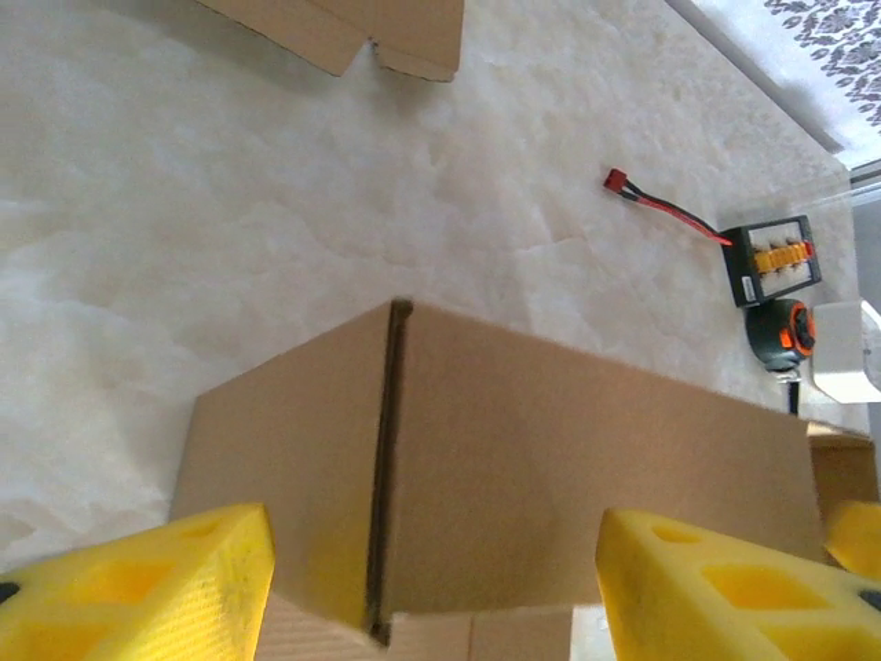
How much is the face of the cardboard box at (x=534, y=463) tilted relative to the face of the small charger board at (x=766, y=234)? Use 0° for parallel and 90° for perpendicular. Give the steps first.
Normal (right, down, forward): (0.58, -0.20, -0.79)
Other normal: (0.57, -0.13, -0.81)
Result: 4 degrees
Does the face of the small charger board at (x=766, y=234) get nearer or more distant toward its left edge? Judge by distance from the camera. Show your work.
Normal (right, down, forward): (0.57, -0.13, -0.81)
Result: Nearer
